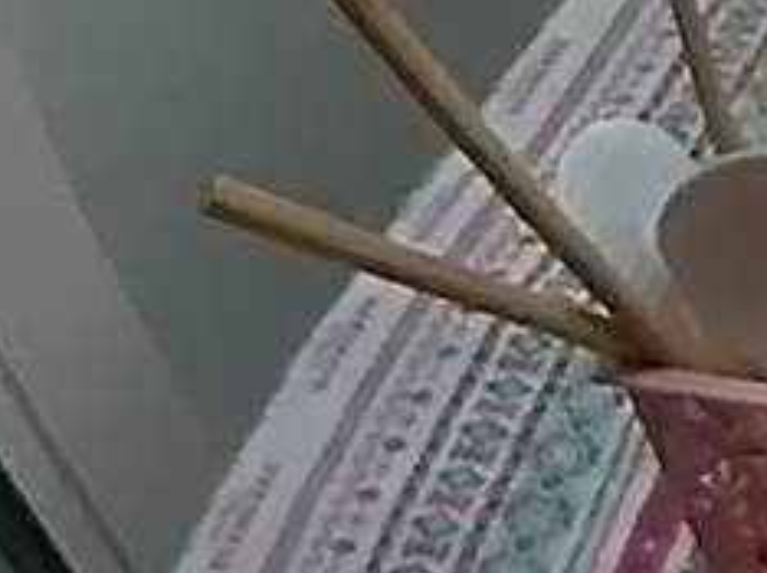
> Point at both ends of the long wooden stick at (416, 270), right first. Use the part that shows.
(633, 344) and (201, 191)
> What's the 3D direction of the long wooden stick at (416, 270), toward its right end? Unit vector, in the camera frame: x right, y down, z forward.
x=0.86, y=0.27, z=0.42
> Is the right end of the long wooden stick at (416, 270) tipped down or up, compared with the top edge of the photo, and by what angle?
down by 20°
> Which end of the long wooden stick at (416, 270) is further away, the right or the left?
the right end
